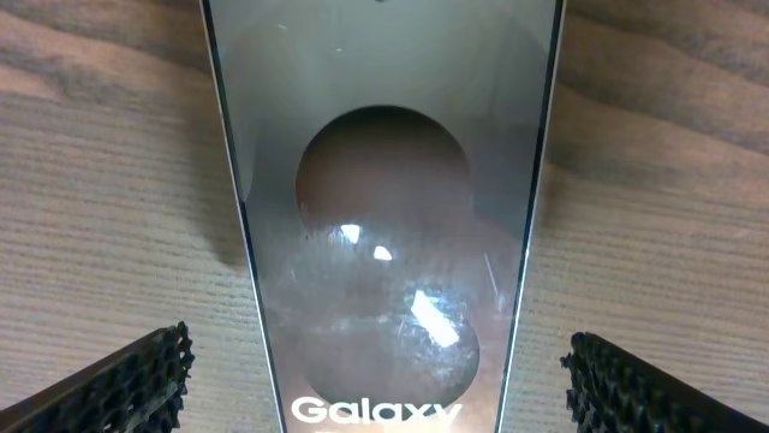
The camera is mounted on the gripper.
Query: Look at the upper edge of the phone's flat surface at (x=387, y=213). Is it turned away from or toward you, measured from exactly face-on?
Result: toward
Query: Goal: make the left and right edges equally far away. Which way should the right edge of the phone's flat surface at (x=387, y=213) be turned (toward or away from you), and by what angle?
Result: turn it 1° away from me
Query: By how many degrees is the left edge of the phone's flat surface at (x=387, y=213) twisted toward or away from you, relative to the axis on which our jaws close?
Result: 1° away
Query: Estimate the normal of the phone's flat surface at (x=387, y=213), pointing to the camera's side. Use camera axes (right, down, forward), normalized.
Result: [-0.03, 0.42, -0.91]
